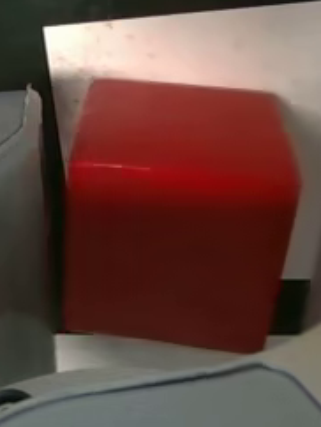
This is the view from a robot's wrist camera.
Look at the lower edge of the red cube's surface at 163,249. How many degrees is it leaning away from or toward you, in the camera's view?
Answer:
Away by 35°
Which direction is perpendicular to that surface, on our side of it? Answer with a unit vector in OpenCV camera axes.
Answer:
x=-0.05, y=0.53, z=-0.85
